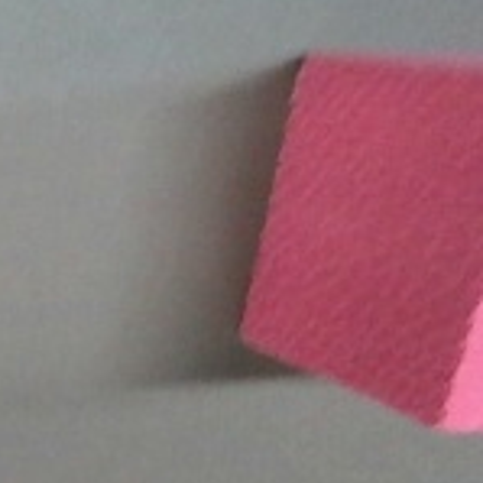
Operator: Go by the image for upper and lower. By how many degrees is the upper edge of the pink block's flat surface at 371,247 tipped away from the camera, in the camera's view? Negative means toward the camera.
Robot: 4
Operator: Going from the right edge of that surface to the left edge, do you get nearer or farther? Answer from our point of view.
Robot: Farther
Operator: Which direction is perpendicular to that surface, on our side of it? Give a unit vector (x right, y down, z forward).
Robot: (-0.83, -0.04, -0.56)
